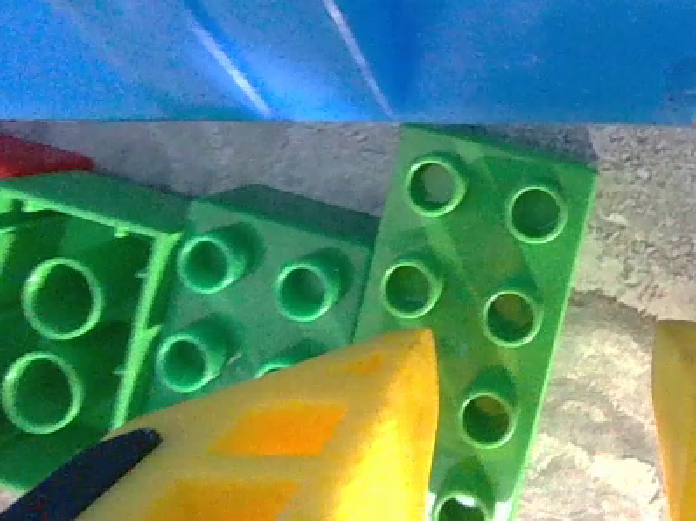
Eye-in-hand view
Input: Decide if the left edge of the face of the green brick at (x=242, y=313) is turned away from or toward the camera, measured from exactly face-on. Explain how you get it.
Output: Normal (right, down, forward): (-0.33, 0.18, -0.93)
Result: away
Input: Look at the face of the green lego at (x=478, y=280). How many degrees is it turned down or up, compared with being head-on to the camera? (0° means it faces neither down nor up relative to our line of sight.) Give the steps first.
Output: Normal (right, down, forward): (-0.31, 0.23, -0.92)
Result: down by 16 degrees
